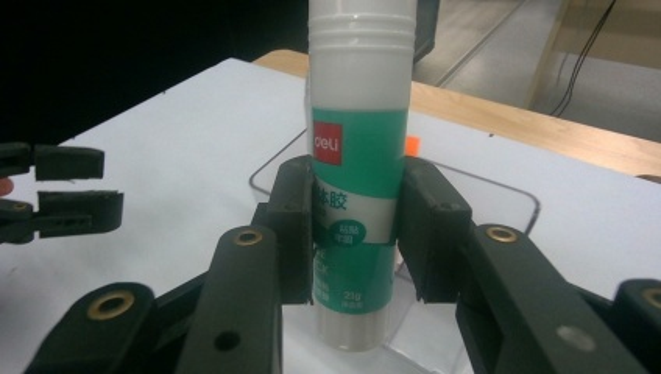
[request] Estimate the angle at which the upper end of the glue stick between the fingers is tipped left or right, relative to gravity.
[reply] 4 deg right.
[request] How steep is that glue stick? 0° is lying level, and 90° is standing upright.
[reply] 61 deg.
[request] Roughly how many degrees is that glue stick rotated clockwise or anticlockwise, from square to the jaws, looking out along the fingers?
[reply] 1 deg clockwise.
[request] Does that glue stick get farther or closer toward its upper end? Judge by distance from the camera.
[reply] Closer.
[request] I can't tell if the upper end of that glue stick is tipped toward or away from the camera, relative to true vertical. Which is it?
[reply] Away from the camera.
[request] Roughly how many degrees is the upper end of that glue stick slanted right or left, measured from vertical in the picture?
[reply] 3 deg right.
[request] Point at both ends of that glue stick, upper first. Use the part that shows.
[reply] (366,0) and (348,350)
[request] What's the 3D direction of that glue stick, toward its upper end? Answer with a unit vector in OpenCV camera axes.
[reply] (0.03, -0.96, -0.27)
